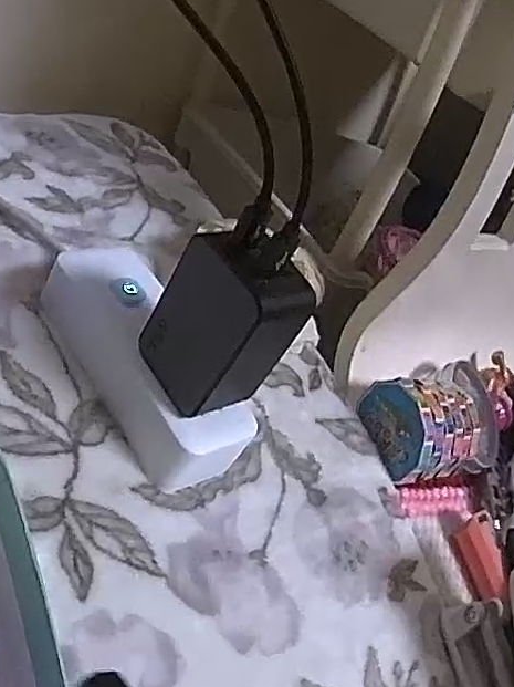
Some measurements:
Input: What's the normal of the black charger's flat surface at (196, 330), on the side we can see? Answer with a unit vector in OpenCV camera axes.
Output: [-0.62, 0.19, -0.76]
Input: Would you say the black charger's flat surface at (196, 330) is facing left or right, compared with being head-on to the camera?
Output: Left.
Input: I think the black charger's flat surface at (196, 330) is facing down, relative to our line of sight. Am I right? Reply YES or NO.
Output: YES
